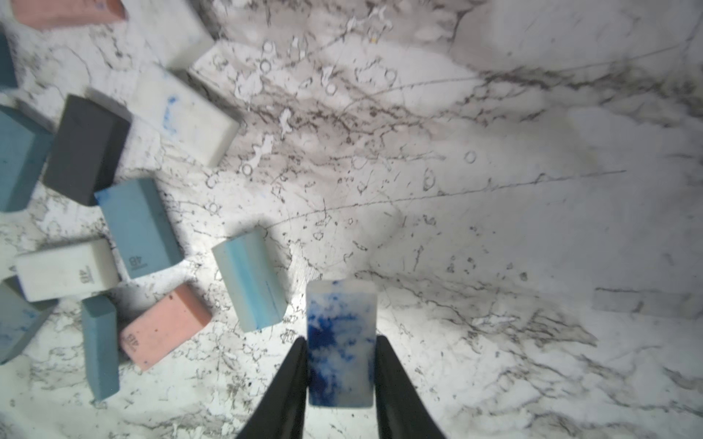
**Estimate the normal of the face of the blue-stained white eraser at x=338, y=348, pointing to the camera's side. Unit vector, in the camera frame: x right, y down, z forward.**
x=0.06, y=0.12, z=-0.99

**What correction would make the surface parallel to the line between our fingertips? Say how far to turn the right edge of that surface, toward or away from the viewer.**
Turn it toward the viewer by 2°.

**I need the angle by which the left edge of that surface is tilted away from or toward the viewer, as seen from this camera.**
Toward by 1°.

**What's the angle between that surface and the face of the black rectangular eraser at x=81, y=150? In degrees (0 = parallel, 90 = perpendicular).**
4°.

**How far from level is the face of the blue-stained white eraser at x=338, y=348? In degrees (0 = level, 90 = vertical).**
5°.

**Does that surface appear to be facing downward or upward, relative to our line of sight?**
Down.

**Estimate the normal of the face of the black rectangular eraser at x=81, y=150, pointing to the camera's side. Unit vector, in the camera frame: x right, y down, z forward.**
x=0.04, y=0.18, z=-0.98

